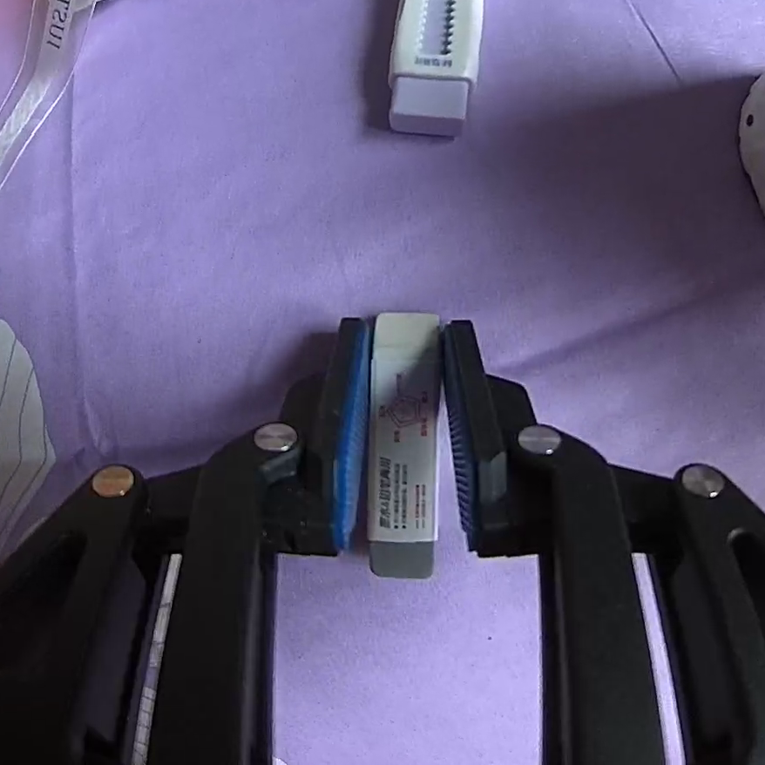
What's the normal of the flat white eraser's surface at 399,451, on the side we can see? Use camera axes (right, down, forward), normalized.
(-0.06, 0.01, -1.00)
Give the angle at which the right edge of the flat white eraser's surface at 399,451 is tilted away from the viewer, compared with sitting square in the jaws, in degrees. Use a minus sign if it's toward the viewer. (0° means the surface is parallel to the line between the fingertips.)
-1
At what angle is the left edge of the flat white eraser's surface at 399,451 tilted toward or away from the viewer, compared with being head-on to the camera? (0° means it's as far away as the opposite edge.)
2 degrees away from the viewer
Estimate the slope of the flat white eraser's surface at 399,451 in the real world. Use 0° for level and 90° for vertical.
3 degrees
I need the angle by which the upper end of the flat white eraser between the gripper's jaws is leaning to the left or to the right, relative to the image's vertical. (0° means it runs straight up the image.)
1 degree to the right
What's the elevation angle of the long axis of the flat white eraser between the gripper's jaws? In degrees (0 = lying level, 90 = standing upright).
0 degrees
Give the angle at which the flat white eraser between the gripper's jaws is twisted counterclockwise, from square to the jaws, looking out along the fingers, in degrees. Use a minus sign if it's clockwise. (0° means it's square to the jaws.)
-1
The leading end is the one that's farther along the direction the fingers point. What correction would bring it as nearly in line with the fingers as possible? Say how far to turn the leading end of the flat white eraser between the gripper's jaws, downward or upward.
Turn it 56 degrees downward
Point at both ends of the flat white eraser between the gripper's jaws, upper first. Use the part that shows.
404,312 and 400,579
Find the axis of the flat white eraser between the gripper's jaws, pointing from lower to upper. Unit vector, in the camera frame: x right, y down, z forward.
(0.02, -1.00, -0.01)
